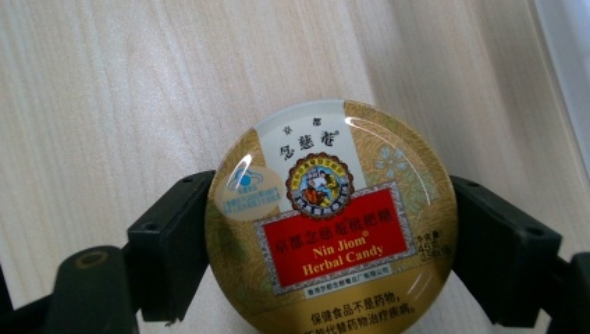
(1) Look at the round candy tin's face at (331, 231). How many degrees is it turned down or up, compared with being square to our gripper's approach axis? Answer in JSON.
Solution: {"direction": "up", "degrees": 19}
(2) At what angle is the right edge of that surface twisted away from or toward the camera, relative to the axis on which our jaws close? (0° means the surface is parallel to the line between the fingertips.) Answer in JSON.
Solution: {"direction": "toward", "degrees": 2}
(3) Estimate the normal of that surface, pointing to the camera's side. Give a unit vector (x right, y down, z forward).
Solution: (-0.02, -0.02, -1.00)
